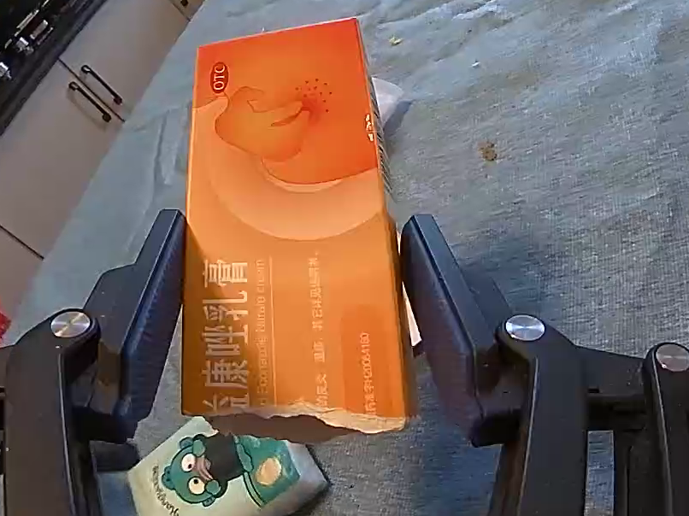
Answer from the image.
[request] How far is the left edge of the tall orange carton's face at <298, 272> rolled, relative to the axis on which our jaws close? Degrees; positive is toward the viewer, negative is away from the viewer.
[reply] -8
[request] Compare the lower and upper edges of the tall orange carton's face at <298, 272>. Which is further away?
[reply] Upper
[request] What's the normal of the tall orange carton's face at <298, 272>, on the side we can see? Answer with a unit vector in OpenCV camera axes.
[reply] x=-0.04, y=-0.24, z=-0.97
